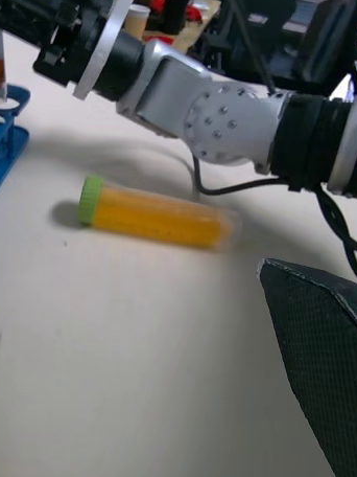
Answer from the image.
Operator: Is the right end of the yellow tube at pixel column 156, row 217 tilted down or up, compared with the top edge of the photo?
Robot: Down.
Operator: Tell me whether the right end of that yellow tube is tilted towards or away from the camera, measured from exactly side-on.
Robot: Away.
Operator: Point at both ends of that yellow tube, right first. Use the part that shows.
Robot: column 236, row 233 and column 79, row 202
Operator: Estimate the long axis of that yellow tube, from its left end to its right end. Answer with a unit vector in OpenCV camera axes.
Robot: x=0.96, y=0.19, z=0.21
